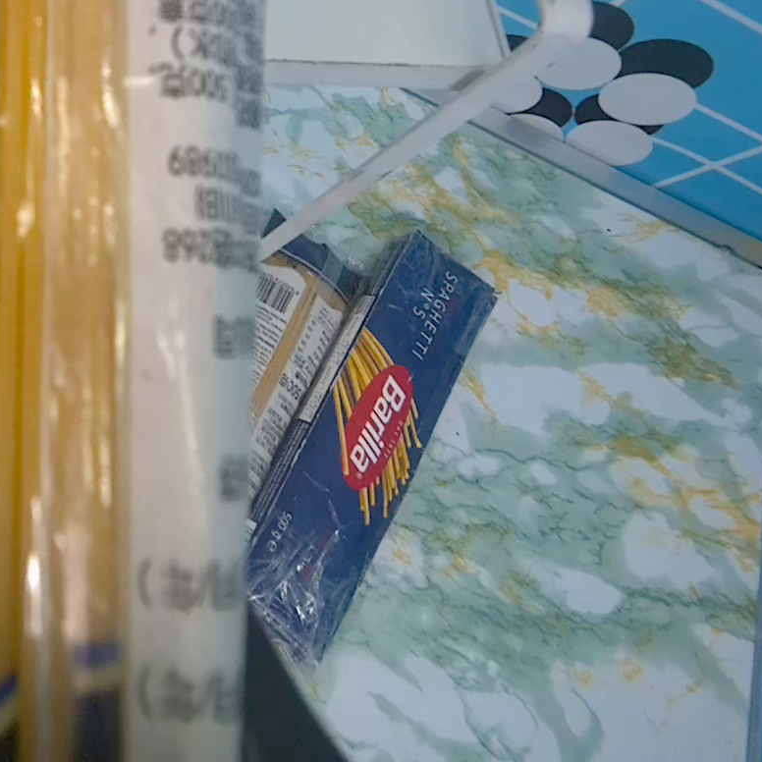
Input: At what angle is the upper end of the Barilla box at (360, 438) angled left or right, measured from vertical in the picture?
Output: 26° right
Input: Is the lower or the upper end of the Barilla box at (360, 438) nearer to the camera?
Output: lower
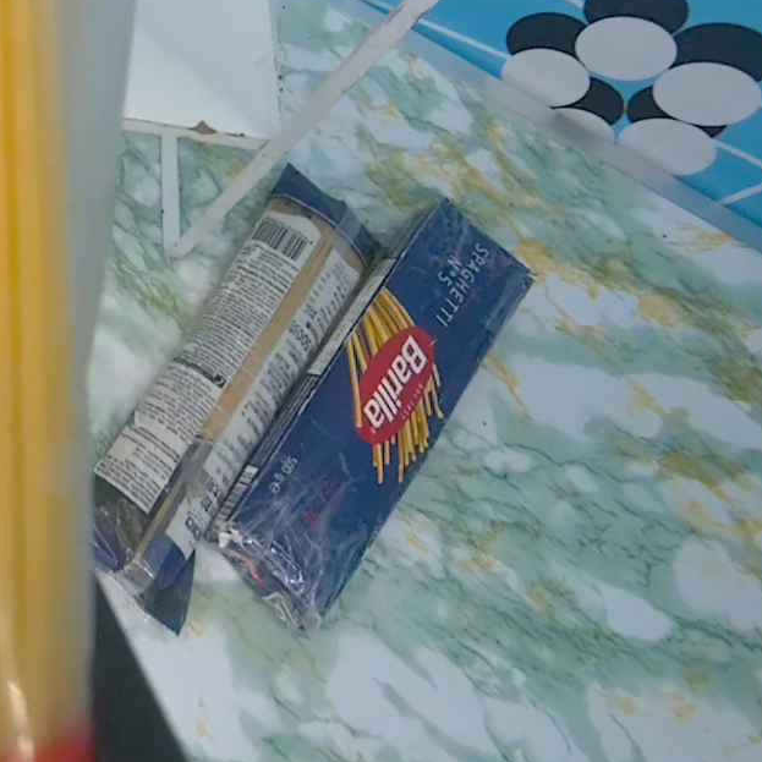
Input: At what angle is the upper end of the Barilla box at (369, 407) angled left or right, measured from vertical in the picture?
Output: 31° right
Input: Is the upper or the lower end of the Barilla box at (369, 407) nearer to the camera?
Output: lower
